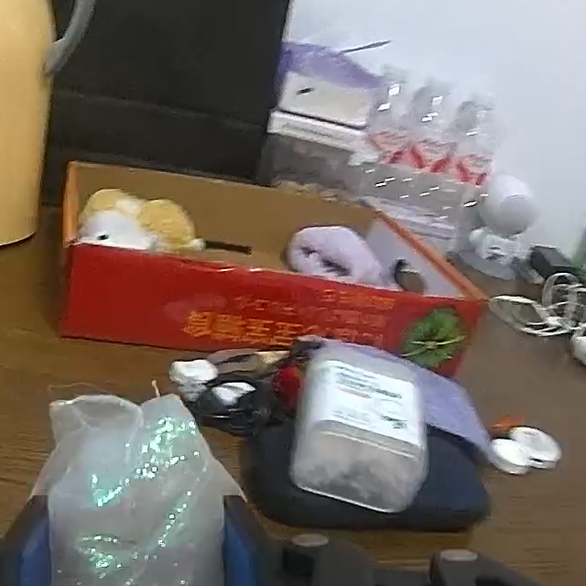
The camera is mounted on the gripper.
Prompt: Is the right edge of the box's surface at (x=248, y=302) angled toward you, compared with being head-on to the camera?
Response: No

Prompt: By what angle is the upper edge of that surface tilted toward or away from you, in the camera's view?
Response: Toward by 28°

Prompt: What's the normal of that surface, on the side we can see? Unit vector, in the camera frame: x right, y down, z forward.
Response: x=0.28, y=0.44, z=-0.85

